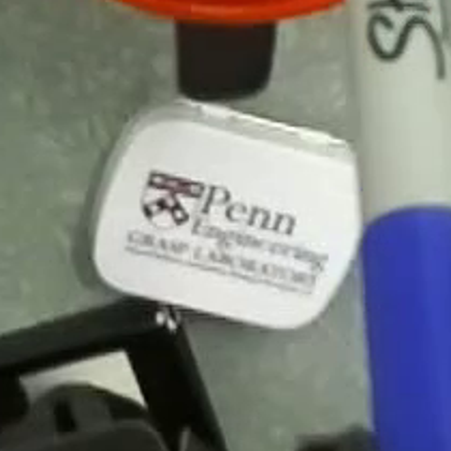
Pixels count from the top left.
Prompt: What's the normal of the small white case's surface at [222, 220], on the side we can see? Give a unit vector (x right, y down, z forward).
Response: [0.08, 0.48, -0.87]

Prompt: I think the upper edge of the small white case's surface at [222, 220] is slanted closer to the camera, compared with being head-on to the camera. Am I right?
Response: yes

